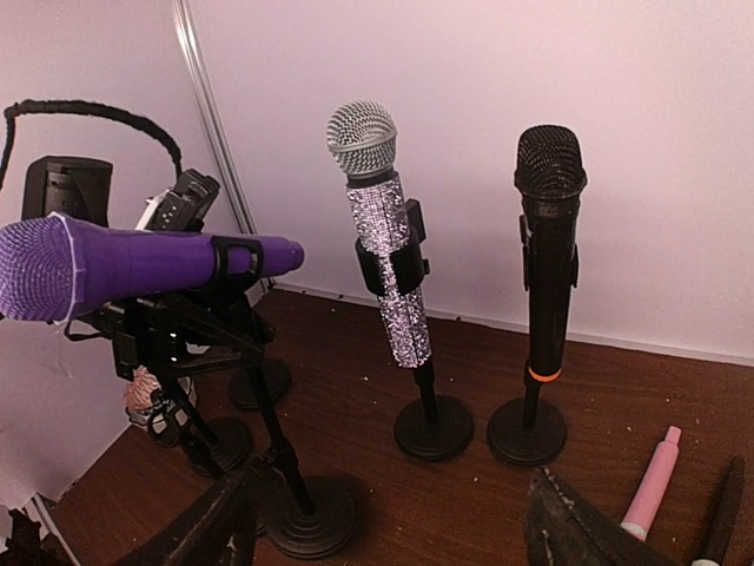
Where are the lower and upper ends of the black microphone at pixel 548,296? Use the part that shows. 524,465 and 552,125
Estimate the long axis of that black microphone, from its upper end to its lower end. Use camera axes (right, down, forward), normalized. (0.26, 0.67, 0.69)
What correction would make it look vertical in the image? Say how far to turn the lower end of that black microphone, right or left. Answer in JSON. {"turn": "right", "degrees": 5}
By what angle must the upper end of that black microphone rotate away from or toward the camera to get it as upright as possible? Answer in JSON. {"turn": "away", "degrees": 13}
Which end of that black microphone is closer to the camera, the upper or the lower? the upper end
